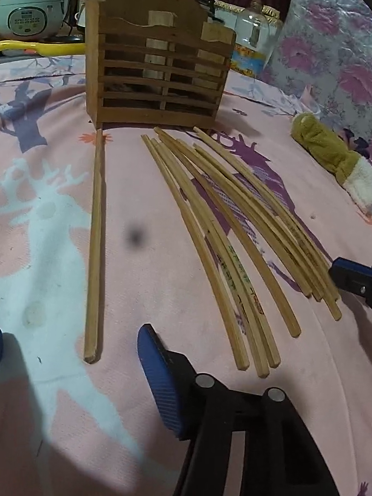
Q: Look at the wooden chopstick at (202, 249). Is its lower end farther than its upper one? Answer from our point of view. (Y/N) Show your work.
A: Ends: lower (243, 370); upper (143, 135)
Axis, upper to lower (right, down, forward): (0.33, 0.80, -0.49)
Result: N
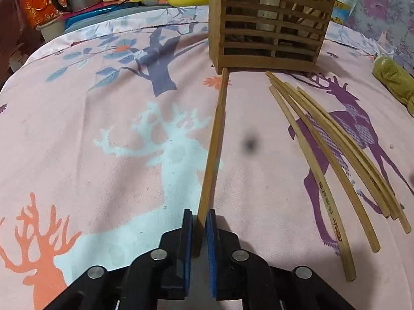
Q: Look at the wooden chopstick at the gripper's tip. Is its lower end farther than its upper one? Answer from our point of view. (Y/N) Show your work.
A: Ends: lower (194, 257); upper (227, 68)
Axis, upper to lower (right, down, forward): (-0.15, 0.80, -0.59)
Result: N
